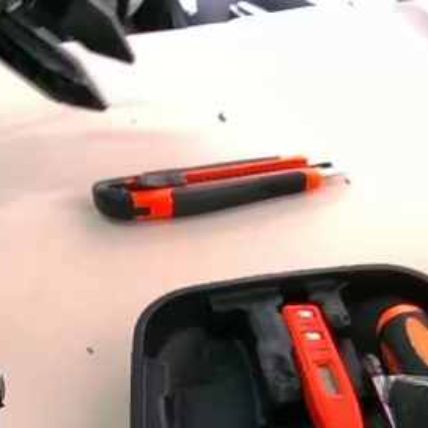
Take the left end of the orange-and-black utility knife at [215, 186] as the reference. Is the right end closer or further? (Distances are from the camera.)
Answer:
further
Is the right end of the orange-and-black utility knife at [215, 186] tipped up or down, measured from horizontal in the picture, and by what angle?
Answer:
up by 9 degrees
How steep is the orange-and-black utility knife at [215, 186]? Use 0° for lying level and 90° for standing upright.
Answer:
2 degrees
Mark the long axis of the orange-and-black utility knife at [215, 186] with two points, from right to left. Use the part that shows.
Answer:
[343, 167] and [94, 206]
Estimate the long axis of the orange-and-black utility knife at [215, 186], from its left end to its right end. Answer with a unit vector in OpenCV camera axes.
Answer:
(0.95, -0.14, 0.28)
